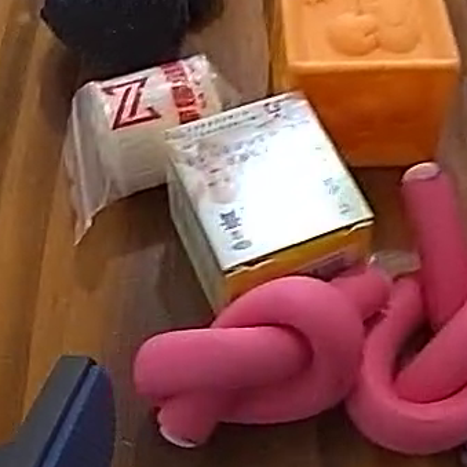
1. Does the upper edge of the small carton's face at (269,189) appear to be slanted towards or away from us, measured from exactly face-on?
Away
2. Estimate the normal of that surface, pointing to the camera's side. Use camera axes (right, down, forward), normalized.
x=-0.01, y=-0.50, z=-0.86
